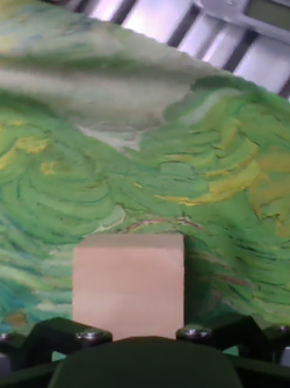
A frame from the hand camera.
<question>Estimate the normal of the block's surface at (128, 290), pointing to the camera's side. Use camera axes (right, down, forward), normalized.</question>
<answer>[-0.06, 0.00, -1.00]</answer>
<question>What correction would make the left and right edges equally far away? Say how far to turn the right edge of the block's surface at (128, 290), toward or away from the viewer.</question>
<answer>turn it away from the viewer by 6 degrees</answer>
